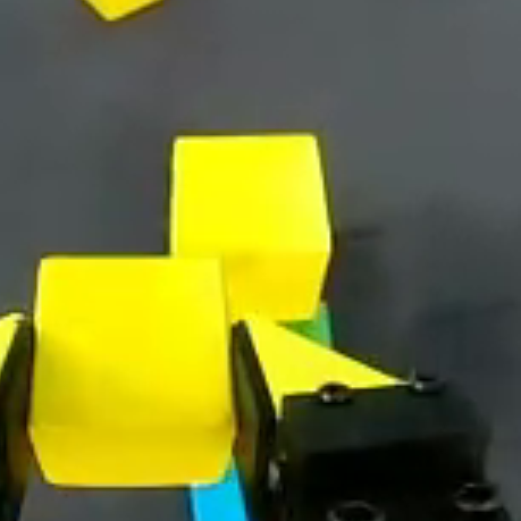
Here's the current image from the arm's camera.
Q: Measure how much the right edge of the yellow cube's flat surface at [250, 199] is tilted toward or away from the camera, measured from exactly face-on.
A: 1° away
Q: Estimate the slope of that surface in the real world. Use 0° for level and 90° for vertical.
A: 3°
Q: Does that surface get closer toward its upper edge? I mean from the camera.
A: no
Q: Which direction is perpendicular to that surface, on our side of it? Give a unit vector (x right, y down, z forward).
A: [0.03, -0.50, -0.86]
